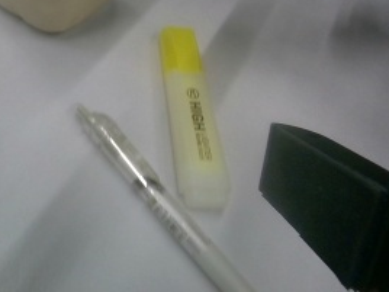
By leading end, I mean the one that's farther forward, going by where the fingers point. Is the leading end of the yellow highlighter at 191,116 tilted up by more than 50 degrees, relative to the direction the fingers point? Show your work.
Ends: upper 174,25; lower 207,209
Axis, lower to upper (right, down, forward): x=-0.14, y=-0.89, z=0.44
Fingers: x=-0.29, y=-0.38, z=0.88
Result: no
